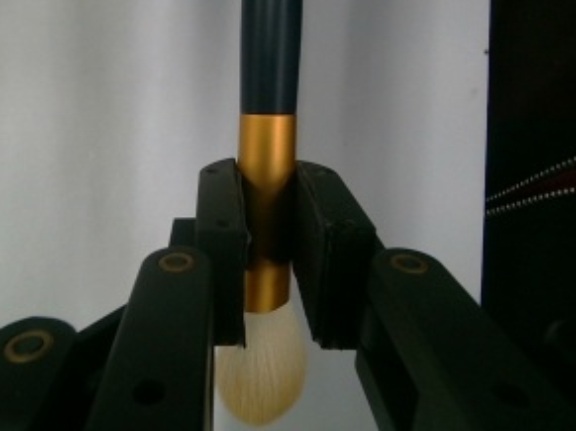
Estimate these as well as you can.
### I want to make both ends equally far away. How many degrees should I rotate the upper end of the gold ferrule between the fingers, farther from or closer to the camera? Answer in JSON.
{"turn": "farther", "degrees": 18}

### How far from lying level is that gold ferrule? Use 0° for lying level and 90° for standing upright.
13°

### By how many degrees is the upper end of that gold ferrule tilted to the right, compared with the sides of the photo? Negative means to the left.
-1

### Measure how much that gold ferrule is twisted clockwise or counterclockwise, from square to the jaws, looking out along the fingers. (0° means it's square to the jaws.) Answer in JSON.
{"direction": "CCW", "degrees": 3}

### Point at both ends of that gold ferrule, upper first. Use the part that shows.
<267, 115> and <270, 311>

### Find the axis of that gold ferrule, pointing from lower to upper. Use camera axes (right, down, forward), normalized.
(0.00, -0.95, -0.31)

